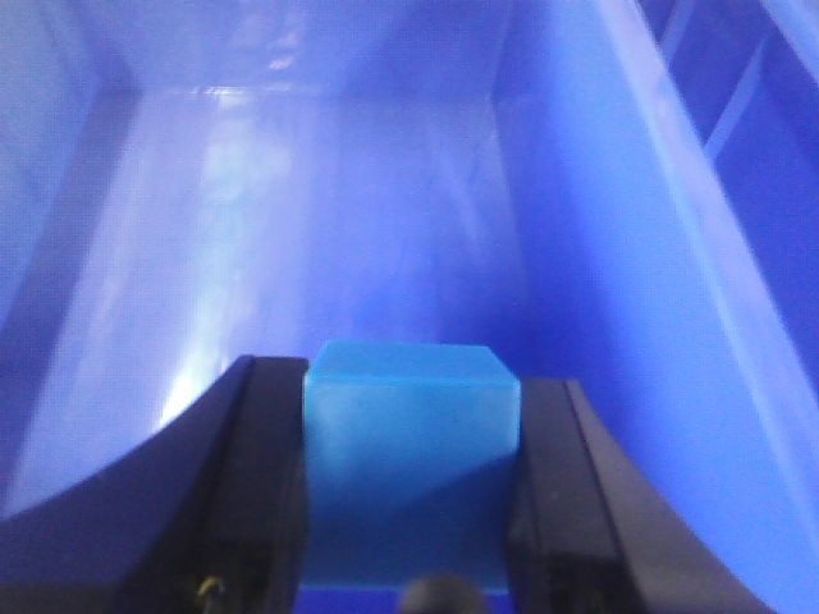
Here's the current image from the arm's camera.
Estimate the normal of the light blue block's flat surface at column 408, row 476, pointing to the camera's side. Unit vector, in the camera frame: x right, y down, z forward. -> [0.01, 0.28, -0.96]
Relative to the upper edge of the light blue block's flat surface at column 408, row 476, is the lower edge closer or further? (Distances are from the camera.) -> Further
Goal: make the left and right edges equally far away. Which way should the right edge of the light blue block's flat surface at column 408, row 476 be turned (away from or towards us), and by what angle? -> 0°
